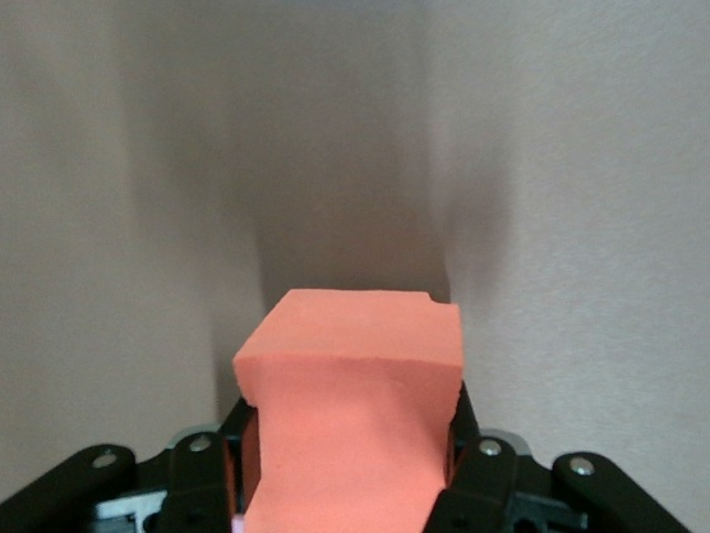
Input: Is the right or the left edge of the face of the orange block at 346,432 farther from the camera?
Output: left
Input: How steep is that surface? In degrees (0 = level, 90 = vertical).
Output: 3 degrees
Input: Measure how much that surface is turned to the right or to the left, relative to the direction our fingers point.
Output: left by 5 degrees
